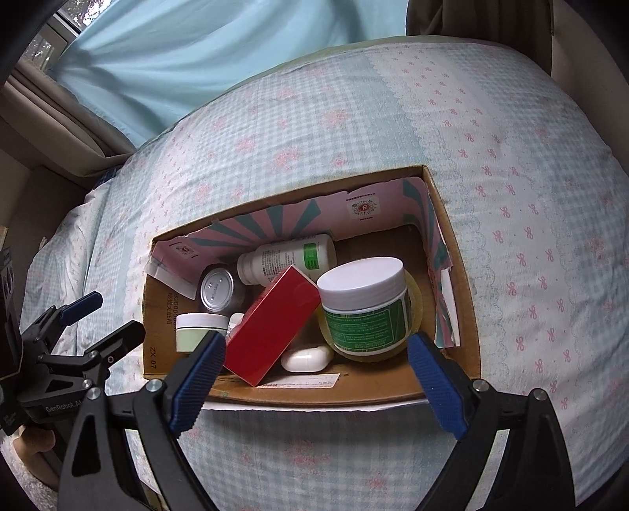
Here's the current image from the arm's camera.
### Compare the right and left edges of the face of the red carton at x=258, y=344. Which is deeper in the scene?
Right

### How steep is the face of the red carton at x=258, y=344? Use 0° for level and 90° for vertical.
45°

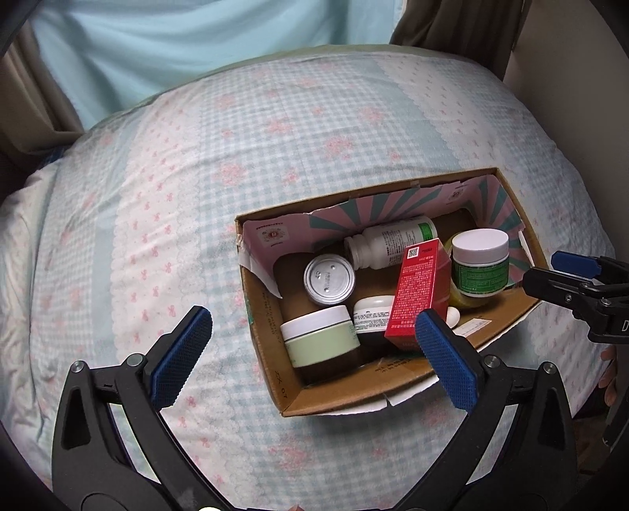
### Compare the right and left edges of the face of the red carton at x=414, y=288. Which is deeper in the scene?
Left

